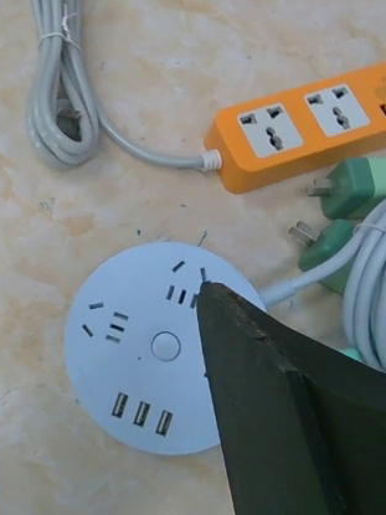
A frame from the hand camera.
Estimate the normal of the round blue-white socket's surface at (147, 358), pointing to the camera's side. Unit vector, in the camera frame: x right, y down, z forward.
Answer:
x=-0.01, y=-0.09, z=-1.00
